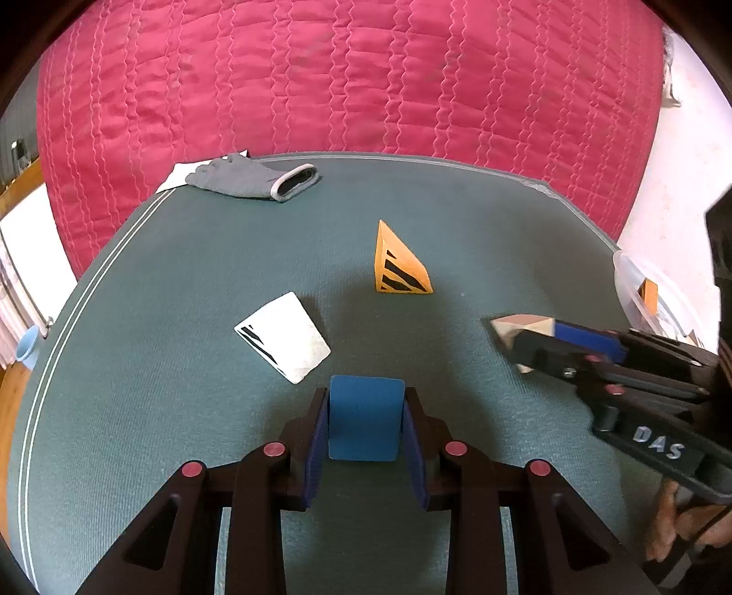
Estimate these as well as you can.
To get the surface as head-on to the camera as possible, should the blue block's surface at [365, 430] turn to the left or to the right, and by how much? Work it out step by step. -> Normal (right, down, forward): (-0.01, 0.06, -1.00)
Result: turn it 1 deg right
